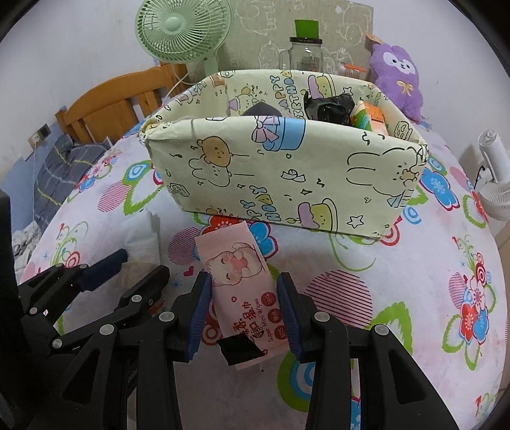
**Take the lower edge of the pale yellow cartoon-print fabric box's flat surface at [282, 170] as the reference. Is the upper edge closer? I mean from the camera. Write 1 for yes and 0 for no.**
1

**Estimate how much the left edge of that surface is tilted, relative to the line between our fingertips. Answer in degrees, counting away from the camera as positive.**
13

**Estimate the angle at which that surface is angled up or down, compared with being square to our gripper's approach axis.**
42° down

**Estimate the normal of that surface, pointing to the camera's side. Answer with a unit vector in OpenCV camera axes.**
x=-0.20, y=0.79, z=-0.58

